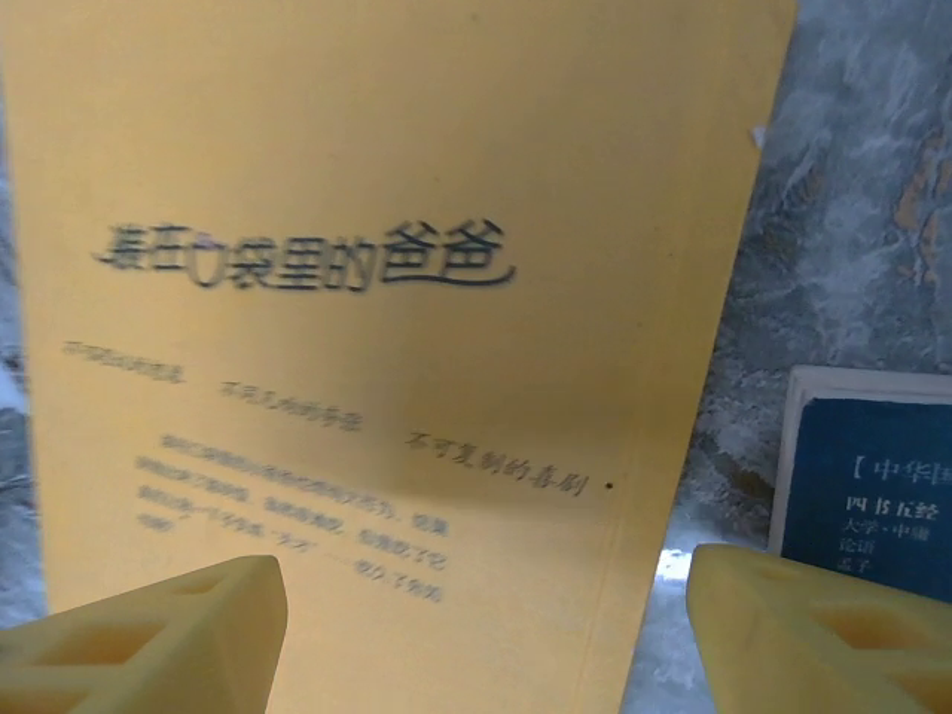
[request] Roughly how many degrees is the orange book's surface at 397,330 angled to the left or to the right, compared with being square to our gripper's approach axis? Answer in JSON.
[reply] {"direction": "left", "degrees": 19}
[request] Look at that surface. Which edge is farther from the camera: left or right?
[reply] Left
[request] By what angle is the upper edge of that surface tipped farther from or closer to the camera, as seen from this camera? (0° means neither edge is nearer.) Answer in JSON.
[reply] {"direction": "closer", "degrees": 12}
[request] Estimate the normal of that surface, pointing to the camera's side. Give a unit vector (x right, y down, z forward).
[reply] (-0.33, 0.23, -0.91)
